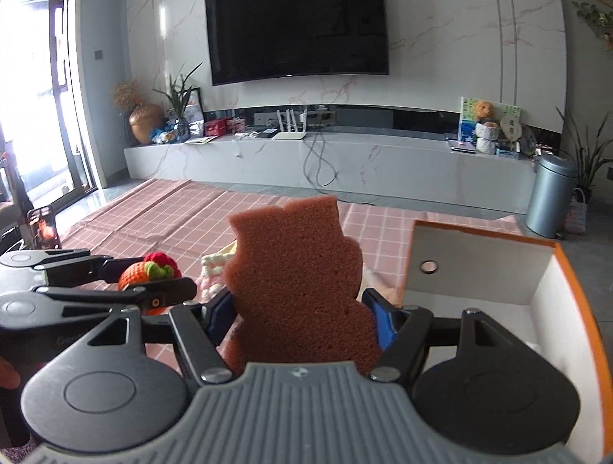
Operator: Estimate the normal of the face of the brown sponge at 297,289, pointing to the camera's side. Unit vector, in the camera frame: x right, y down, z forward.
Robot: [-0.04, -0.44, -0.89]
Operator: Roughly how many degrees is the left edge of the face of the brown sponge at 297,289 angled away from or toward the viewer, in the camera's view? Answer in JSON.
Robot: {"direction": "away", "degrees": 4}
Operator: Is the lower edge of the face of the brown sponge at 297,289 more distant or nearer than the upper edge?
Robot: Nearer
